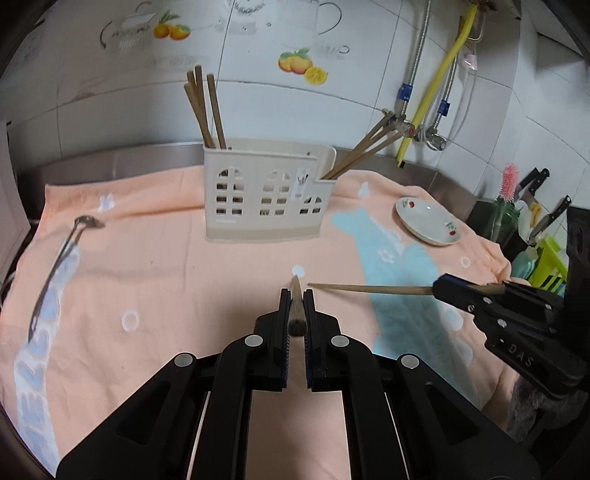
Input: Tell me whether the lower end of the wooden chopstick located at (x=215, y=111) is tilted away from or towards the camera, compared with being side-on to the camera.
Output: away
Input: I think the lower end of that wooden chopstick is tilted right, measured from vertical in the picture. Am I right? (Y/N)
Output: Y
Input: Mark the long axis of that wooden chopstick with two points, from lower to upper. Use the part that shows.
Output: (x=223, y=149) and (x=209, y=73)
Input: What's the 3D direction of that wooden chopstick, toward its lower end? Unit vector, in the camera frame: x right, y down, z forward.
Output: x=-0.04, y=0.49, z=0.87
